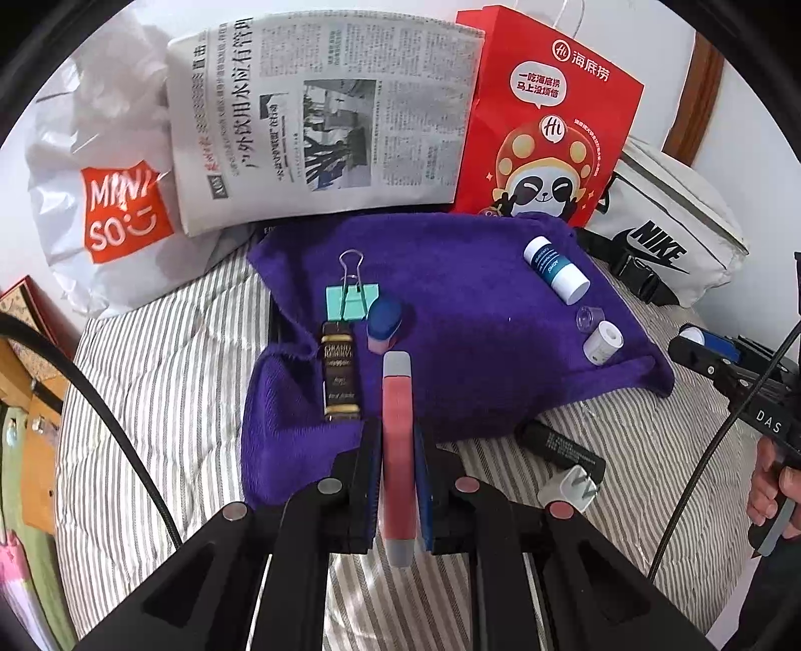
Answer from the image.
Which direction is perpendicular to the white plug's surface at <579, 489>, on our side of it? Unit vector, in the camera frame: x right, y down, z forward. [0.13, -0.65, -0.75]
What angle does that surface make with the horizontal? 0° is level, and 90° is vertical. 3°
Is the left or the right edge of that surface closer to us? left
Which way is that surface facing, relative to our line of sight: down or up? up
